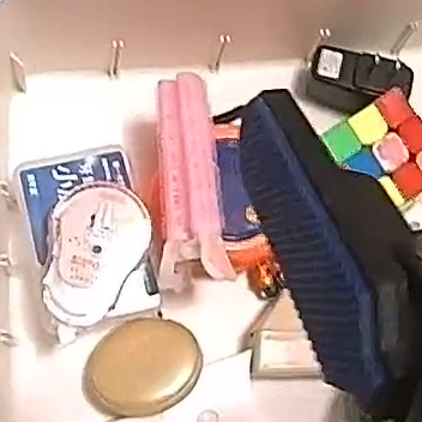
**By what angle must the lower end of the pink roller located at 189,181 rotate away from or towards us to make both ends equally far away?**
turn it away from us by 15°

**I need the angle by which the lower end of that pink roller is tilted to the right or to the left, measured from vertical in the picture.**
to the right by 5°

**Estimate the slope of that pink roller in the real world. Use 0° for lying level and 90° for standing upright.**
2°

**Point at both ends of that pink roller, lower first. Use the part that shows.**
197,288 and 178,74

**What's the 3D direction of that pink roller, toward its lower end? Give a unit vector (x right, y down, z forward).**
(0.11, 0.97, -0.21)

